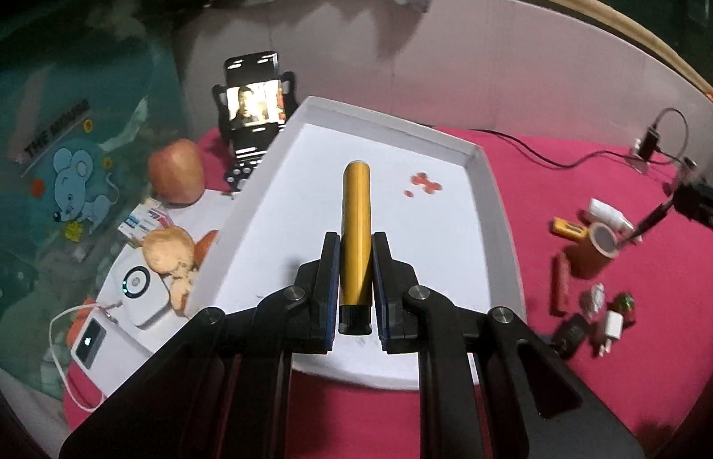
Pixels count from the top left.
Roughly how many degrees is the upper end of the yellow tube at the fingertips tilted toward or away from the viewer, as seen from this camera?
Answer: 23° away
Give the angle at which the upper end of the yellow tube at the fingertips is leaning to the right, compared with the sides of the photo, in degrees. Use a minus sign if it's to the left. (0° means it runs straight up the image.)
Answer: 0
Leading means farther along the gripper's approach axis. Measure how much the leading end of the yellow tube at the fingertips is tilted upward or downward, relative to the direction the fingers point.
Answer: 39° up
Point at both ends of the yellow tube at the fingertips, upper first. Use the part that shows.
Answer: (355, 161) and (356, 334)
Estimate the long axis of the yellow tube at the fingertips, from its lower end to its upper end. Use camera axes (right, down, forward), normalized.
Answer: x=-0.01, y=-0.91, z=0.42
